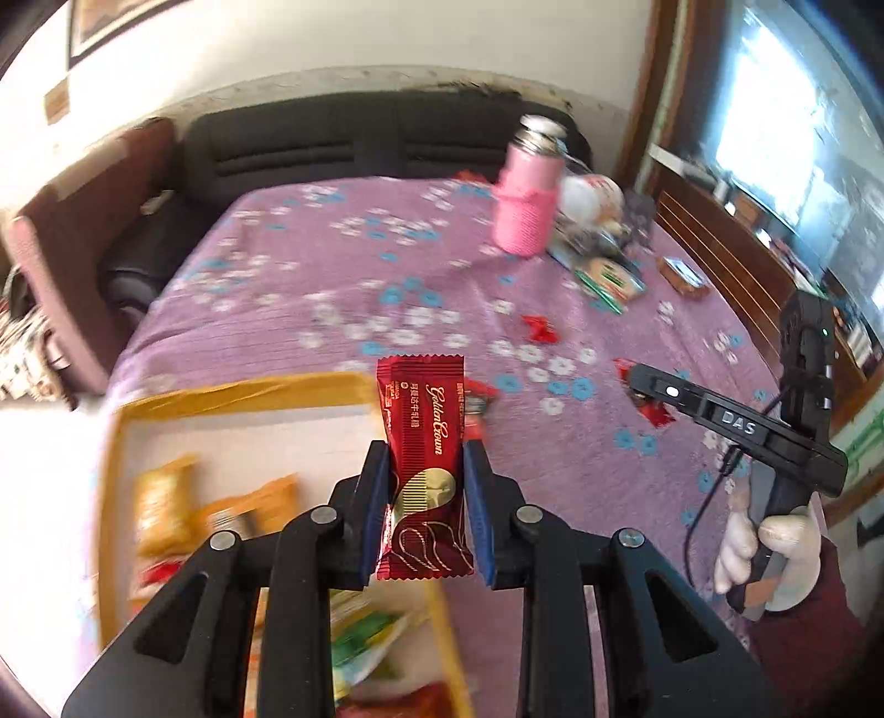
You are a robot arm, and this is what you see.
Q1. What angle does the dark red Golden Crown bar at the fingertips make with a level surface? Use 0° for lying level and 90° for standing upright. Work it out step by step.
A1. Ends: upper (423, 354); lower (426, 581)
Axis, lower to upper (right, down, forward): [-0.03, -0.94, 0.35]
Up: [0.12, -0.63, -0.77]
Result: 19 deg

